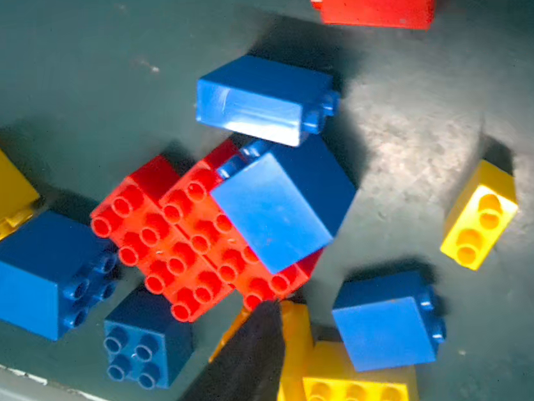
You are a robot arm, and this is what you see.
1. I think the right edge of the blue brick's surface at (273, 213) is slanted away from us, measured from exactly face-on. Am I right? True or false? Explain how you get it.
Normal (right, down, forward): (-0.42, 0.50, -0.76)
Result: false
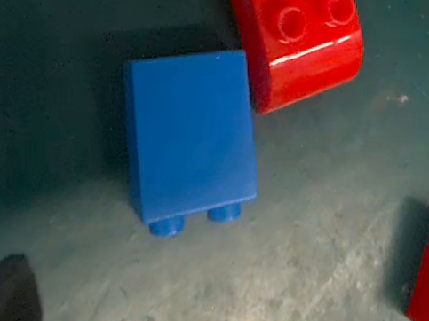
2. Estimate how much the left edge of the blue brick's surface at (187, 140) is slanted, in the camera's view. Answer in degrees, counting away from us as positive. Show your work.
Normal (right, down, forward): (0.28, 0.19, -0.94)
Result: -14
